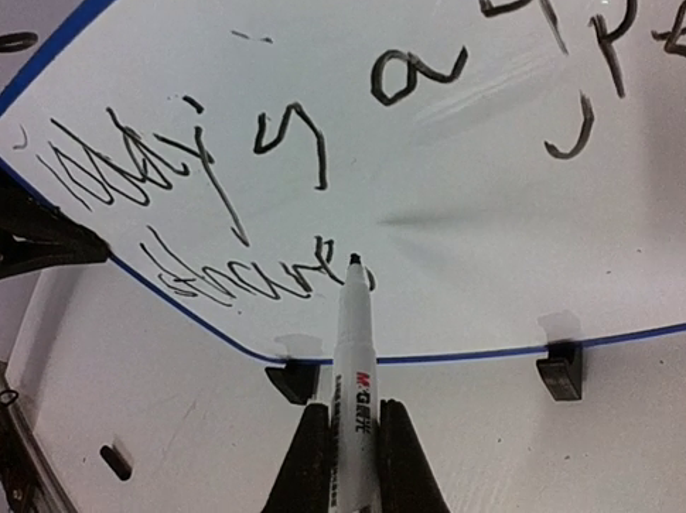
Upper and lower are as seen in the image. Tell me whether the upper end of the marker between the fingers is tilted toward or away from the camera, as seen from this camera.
Away.
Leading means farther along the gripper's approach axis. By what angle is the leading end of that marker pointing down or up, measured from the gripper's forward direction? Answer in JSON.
{"direction": "down", "degrees": 1}
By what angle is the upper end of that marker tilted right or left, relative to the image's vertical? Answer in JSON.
{"direction": "right", "degrees": 1}
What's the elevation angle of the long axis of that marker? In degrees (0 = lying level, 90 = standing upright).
27°.
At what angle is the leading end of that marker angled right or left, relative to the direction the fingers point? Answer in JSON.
{"direction": "right", "degrees": 1}
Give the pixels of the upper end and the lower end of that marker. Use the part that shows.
<356, 255> and <353, 512>
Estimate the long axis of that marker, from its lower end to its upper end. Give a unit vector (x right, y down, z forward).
[0.03, -0.57, 0.82]
